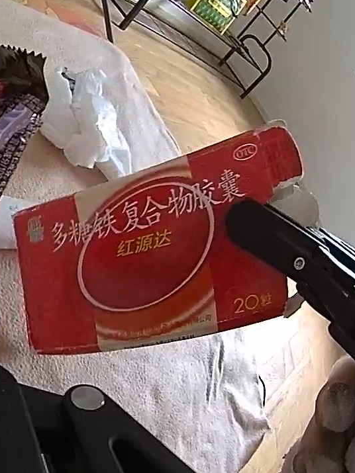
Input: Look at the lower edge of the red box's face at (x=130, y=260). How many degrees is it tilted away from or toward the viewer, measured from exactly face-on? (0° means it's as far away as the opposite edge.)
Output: 2 degrees toward the viewer
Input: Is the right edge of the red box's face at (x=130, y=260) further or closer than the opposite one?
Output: closer
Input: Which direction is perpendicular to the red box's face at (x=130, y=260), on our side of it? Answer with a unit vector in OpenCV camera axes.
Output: (-0.10, -0.08, -0.99)
